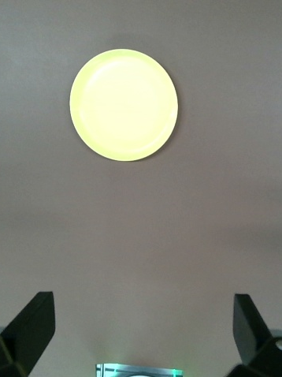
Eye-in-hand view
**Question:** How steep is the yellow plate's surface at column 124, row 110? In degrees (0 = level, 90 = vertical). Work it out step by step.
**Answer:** Normal (right, down, forward): (-0.11, 0.25, -0.96)
Up: (-0.12, 0.24, -0.96)
Result: 1°

